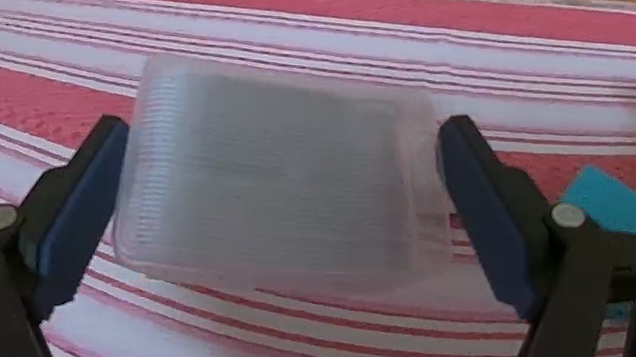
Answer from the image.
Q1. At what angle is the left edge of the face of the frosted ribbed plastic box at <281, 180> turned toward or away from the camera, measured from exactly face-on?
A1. 6 degrees toward.

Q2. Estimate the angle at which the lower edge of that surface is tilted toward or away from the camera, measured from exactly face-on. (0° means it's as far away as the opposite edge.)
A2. 19 degrees toward.

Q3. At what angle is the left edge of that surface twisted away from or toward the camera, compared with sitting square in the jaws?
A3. 5 degrees toward.

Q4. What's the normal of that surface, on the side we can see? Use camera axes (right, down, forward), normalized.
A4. x=0.16, y=-0.33, z=-0.93

